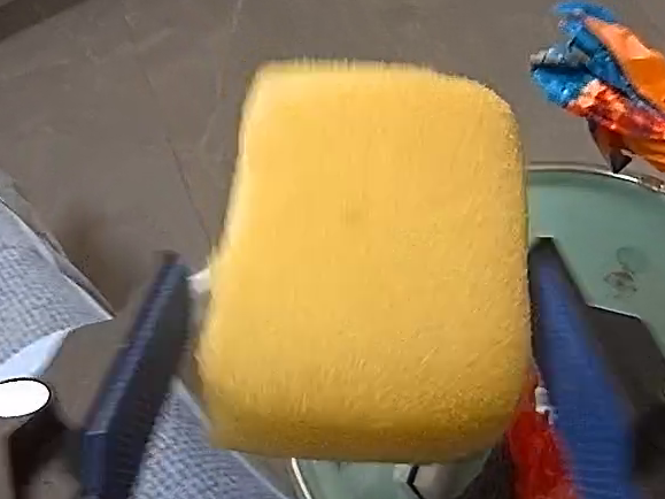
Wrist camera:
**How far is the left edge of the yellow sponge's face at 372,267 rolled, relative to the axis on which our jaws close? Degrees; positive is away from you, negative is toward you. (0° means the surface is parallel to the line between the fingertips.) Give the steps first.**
Normal (right, down, forward): (-0.02, -0.39, -0.92)
Line between the fingertips: (1.00, 0.01, -0.01)
Result: 1

